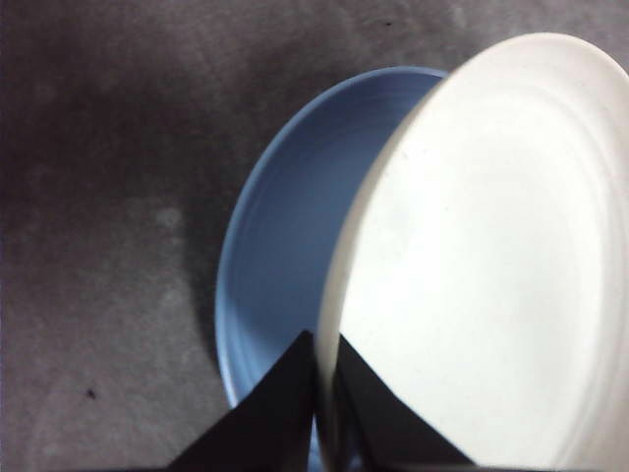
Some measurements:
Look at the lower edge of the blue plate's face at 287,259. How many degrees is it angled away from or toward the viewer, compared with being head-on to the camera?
5 degrees away

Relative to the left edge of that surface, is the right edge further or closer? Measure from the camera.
Further

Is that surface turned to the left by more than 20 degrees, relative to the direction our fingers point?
No

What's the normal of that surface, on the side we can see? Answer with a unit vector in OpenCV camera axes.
(0.58, 0.03, -0.81)

